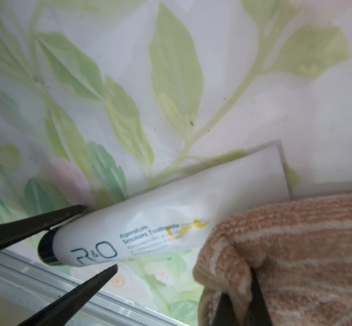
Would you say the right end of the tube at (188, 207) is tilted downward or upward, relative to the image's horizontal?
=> Upward
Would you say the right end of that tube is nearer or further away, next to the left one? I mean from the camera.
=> Nearer
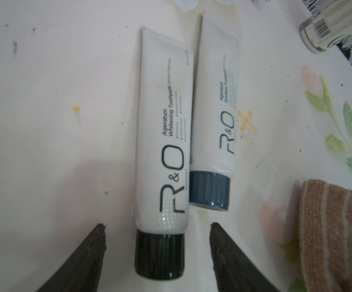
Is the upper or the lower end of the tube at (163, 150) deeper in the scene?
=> The upper end
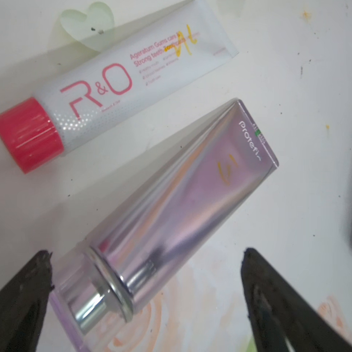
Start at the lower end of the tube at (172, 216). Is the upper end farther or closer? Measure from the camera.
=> Farther
